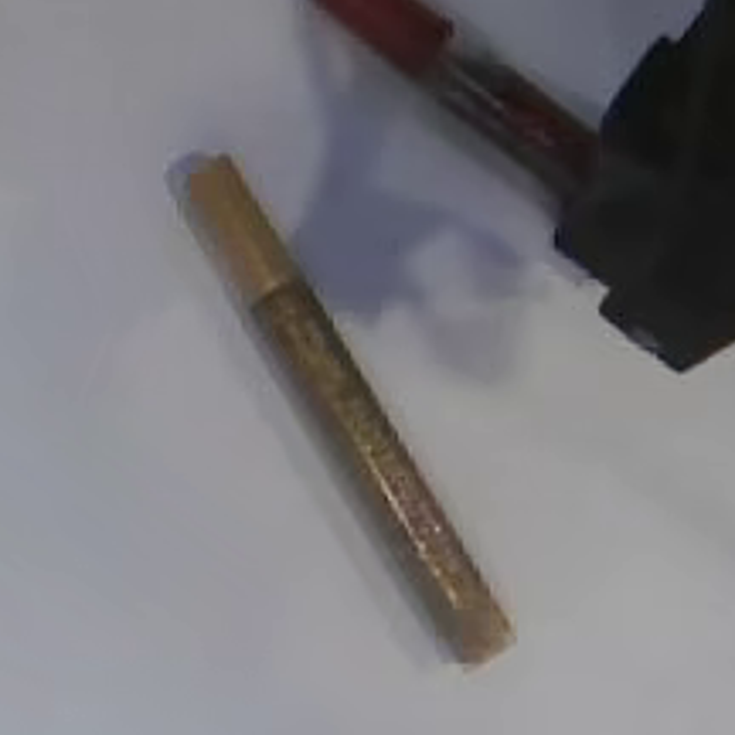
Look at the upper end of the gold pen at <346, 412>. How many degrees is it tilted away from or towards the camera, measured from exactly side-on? 3° towards.
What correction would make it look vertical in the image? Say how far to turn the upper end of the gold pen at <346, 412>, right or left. Turn it 31° right.
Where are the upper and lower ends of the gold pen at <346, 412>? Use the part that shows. <199, 165> and <494, 656>
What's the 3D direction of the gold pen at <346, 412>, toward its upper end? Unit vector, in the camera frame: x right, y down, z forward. (-0.52, -0.85, -0.04)
